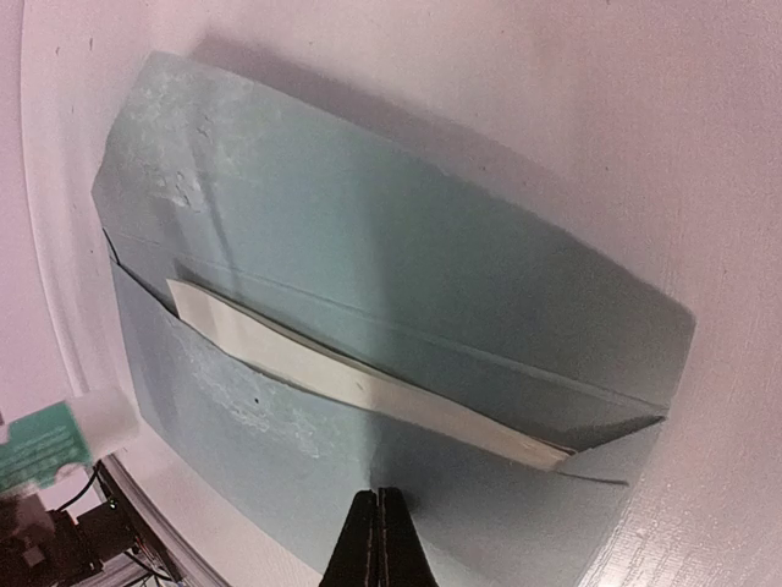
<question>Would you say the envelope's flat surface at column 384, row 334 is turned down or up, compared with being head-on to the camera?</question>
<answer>Down</answer>
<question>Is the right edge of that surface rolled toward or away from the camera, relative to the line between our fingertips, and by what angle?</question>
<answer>Toward the camera by 37°</answer>
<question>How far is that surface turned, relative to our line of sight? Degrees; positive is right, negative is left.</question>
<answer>-39</answer>
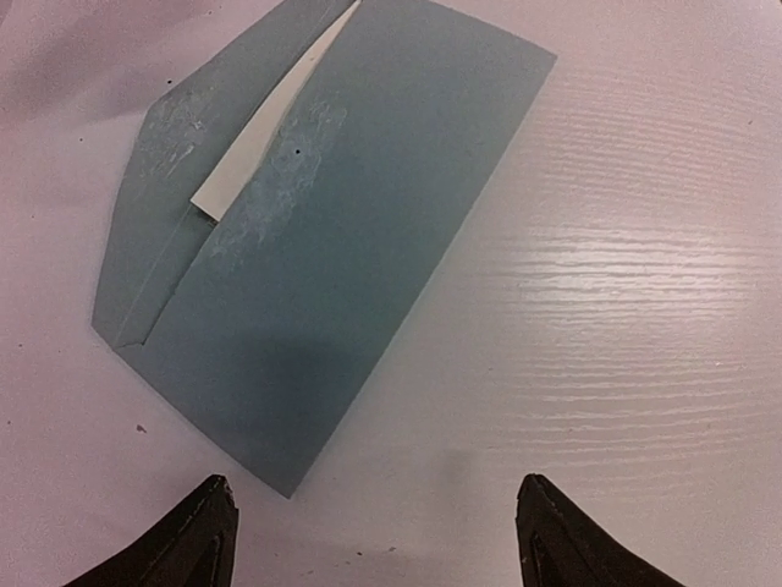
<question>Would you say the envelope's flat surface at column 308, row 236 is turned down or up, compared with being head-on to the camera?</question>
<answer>Up</answer>
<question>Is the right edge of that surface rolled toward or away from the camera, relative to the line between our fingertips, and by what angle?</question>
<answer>Toward the camera by 11°</answer>
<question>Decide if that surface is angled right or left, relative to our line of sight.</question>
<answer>Left</answer>
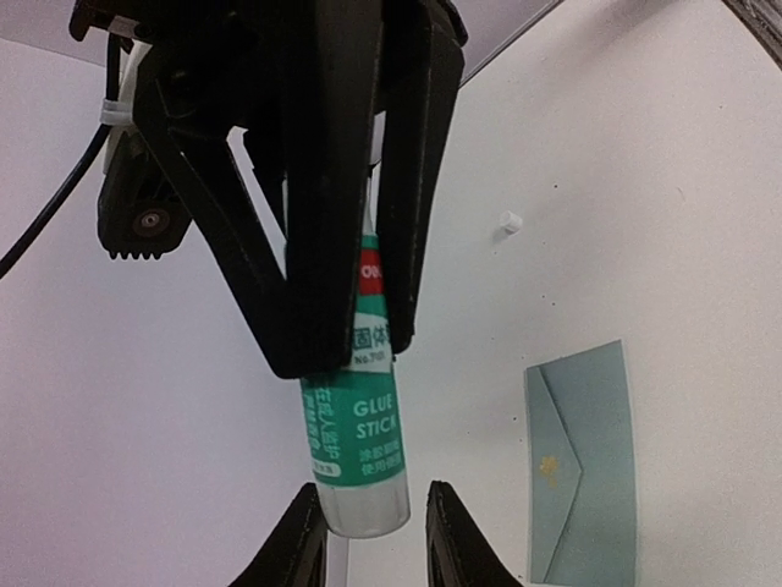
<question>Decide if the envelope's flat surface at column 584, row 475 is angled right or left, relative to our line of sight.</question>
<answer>Left</answer>
